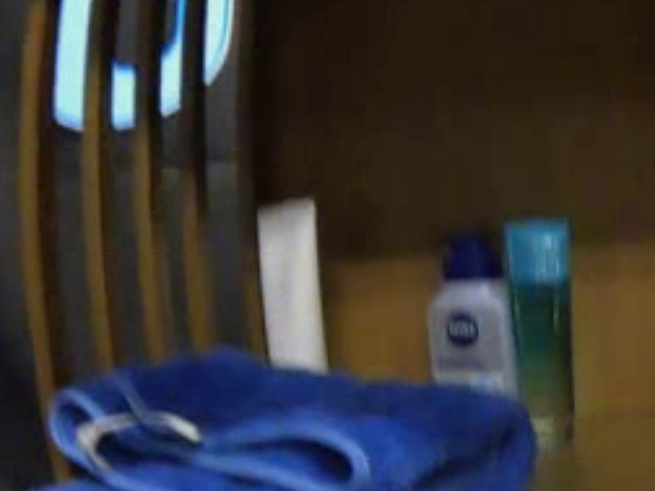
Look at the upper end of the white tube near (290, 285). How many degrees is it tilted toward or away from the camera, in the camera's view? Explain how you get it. Ends: upper (286, 199); lower (298, 372)
Axis, lower to upper (right, down, forward): [-0.06, -1.00, 0.07]
Result: 1 deg away.
